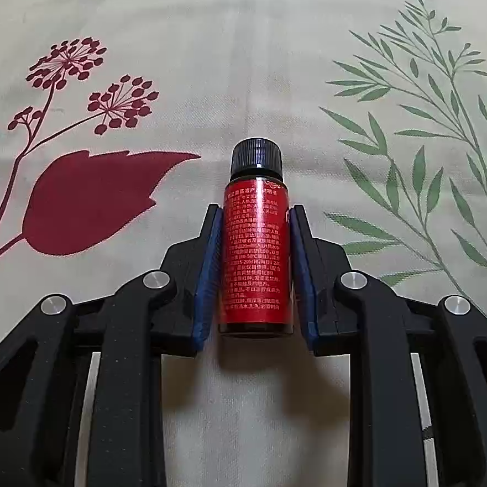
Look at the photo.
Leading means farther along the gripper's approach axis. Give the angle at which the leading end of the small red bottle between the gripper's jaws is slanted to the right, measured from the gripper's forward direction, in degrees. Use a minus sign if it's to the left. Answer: 1
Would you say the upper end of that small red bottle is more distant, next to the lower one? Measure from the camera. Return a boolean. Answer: True
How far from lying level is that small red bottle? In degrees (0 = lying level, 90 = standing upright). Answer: 2°
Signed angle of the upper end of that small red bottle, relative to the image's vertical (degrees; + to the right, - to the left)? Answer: 1
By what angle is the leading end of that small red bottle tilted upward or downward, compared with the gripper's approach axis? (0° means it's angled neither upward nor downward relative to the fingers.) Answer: Up by 34°
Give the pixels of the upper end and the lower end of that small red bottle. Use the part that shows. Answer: (258,138) and (254,335)
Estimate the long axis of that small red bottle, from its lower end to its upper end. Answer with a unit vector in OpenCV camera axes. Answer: (0.03, -0.93, 0.38)
